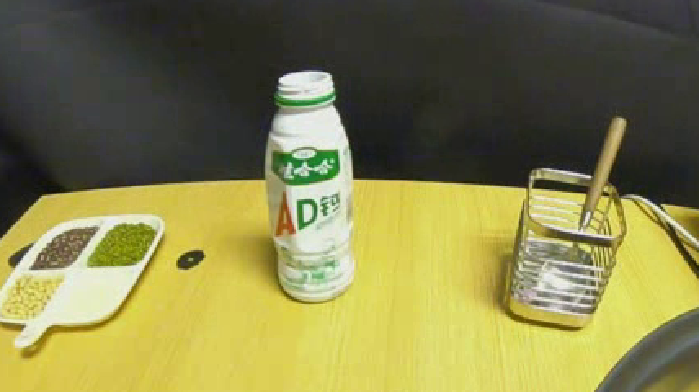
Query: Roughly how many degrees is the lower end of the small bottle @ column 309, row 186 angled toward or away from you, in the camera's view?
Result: 22 deg away from me
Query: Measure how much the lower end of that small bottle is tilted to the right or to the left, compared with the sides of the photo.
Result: 3 deg to the right
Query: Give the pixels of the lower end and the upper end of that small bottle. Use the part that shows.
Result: column 319, row 301 and column 306, row 71
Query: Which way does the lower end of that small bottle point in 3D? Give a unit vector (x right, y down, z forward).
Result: (0.03, 0.92, 0.38)
